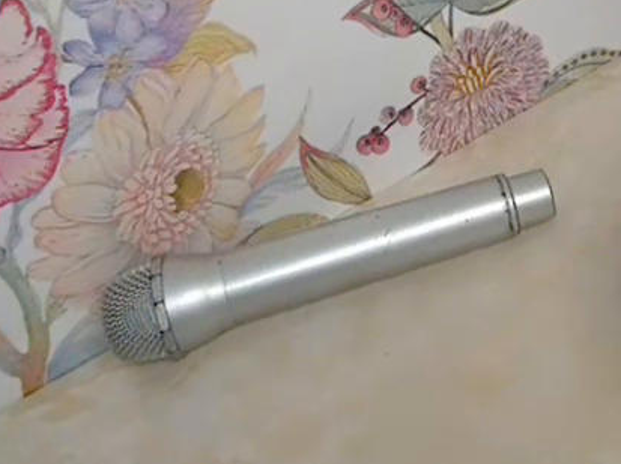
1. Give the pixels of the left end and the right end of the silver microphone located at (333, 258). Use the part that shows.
(100, 331) and (552, 190)
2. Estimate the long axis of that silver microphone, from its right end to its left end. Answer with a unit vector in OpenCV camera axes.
[-0.96, 0.27, 0.07]
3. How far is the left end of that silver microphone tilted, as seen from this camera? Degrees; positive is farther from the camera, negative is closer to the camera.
3
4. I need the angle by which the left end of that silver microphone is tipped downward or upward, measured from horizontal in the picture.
17 deg down
